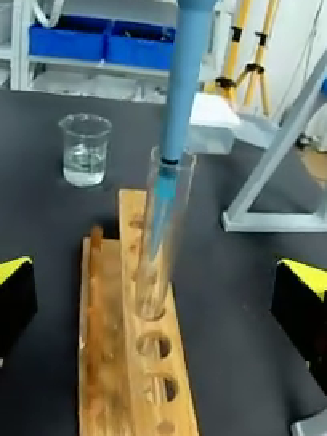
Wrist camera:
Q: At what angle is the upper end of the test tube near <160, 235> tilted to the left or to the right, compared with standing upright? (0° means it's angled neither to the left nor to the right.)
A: Left by 2 degrees
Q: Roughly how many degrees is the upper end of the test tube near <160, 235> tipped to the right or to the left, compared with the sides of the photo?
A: Right by 9 degrees
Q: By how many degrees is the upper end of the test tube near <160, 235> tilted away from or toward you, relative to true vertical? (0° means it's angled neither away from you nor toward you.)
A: Toward by 1 degree
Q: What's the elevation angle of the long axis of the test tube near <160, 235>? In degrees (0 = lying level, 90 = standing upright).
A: 87 degrees
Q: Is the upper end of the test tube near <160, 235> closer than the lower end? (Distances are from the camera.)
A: Yes
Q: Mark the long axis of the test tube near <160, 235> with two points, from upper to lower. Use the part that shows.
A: <174, 150> and <146, 320>
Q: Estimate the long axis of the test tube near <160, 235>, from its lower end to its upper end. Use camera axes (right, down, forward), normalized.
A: (0.12, -0.74, -0.66)
